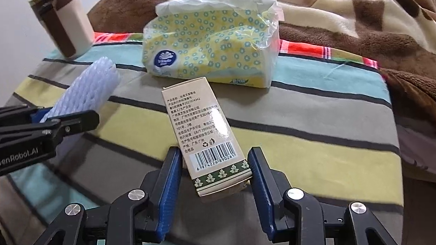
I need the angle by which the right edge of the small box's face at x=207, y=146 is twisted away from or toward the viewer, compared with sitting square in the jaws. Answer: 4 degrees toward.
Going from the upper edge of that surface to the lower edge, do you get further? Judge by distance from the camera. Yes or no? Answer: No.
